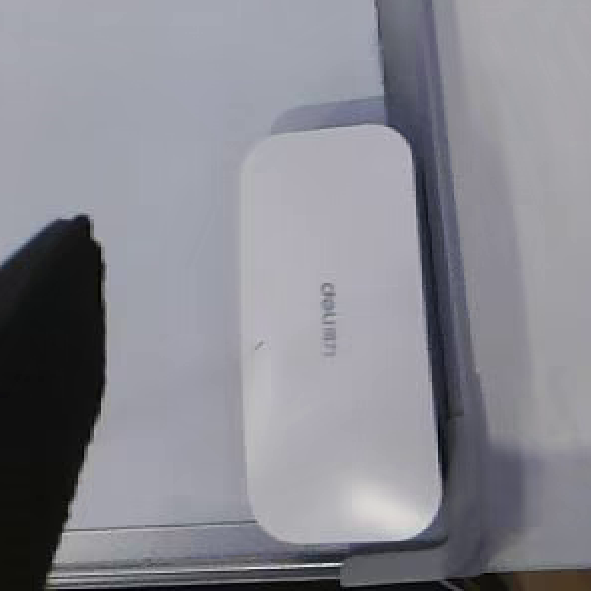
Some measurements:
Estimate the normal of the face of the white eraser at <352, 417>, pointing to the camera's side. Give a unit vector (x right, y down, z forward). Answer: (-0.19, -0.11, -0.98)
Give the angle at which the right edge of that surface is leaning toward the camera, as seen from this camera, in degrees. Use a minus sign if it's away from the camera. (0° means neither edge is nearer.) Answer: 8
